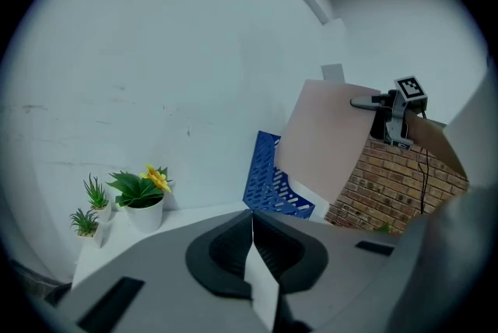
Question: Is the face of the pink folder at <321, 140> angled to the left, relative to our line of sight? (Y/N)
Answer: Y

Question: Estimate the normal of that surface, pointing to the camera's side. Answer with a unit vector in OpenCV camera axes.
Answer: (-0.71, -0.06, -0.70)

